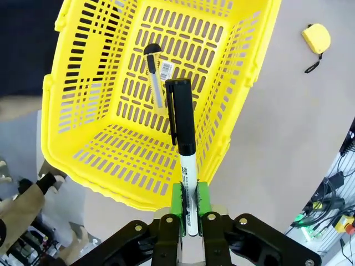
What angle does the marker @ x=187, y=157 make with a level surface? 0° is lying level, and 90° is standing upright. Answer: 1°
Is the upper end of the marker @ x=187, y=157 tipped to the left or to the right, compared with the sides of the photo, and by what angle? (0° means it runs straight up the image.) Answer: left by 6°
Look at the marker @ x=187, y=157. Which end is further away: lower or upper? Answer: lower
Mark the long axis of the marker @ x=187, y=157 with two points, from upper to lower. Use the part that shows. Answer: x=177, y=78 and x=195, y=235
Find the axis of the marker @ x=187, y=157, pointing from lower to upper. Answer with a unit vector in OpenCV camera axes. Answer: x=-0.12, y=-0.94, z=-0.31
